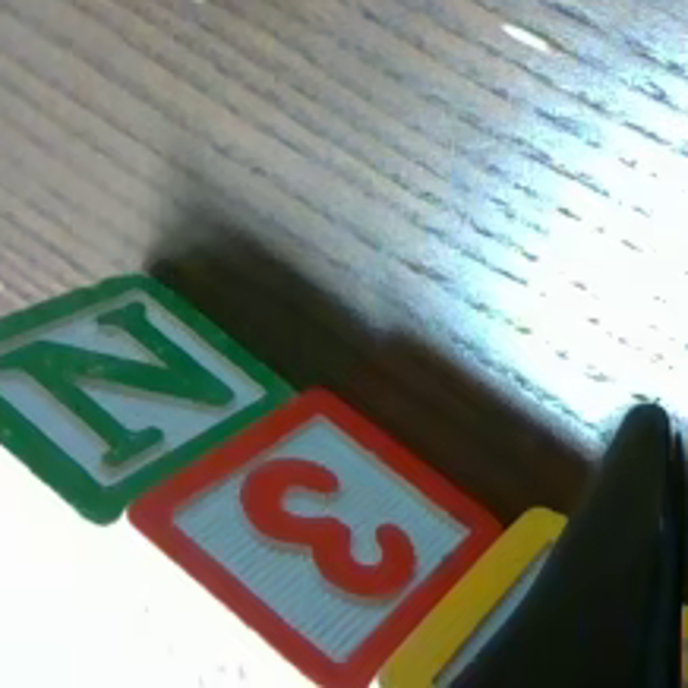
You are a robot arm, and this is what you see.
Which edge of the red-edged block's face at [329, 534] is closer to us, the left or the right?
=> Left
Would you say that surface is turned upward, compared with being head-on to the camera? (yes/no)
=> Yes
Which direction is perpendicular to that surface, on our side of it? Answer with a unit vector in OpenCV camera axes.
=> [0.24, -0.73, -0.64]
